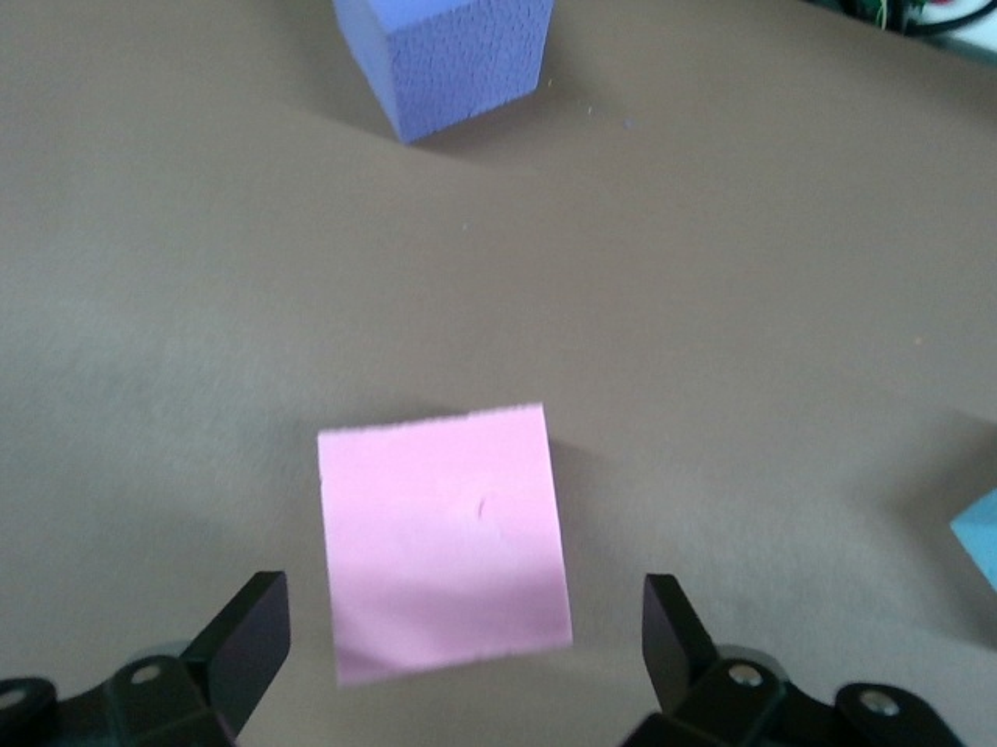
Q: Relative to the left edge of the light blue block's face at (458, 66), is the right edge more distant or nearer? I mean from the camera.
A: more distant
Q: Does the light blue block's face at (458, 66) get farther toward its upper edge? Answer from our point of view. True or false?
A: false
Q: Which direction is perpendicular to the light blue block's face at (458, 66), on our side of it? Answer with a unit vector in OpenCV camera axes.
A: x=0.43, y=0.89, z=-0.17
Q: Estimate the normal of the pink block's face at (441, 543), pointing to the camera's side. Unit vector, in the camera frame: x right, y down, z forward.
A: x=0.07, y=-0.16, z=-0.98
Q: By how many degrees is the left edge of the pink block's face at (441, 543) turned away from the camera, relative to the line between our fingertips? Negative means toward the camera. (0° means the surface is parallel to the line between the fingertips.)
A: -5
